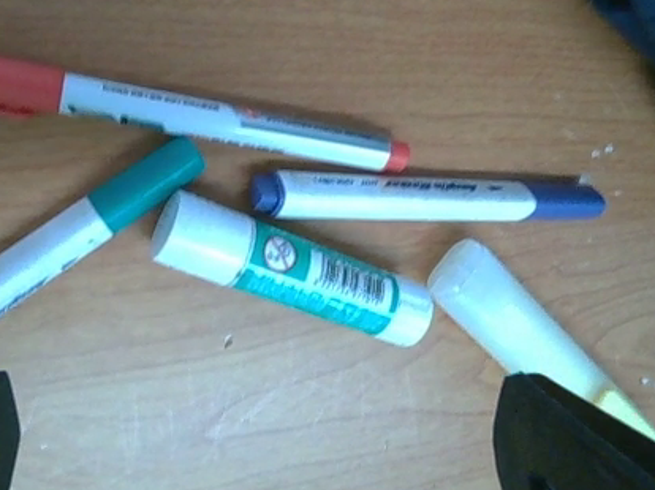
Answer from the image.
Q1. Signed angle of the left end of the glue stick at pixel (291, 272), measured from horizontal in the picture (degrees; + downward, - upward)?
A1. -20

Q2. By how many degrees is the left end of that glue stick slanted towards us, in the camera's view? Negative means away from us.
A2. 26

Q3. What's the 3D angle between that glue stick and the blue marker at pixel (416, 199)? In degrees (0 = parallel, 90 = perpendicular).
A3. 20°

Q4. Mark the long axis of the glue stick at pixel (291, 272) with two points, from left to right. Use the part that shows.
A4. (158, 223) and (429, 323)

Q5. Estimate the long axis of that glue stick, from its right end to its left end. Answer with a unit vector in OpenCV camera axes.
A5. x=-0.83, y=-0.32, z=-0.45

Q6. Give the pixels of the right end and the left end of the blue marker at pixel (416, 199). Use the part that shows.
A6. (605, 203) and (250, 196)

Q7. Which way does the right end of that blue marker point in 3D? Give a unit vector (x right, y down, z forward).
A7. x=0.90, y=-0.01, z=0.43

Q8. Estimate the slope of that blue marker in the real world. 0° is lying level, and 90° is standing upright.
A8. 0°

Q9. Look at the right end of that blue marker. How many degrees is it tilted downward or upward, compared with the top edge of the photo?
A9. Down by 1°

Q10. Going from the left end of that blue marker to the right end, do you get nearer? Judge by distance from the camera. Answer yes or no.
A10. No

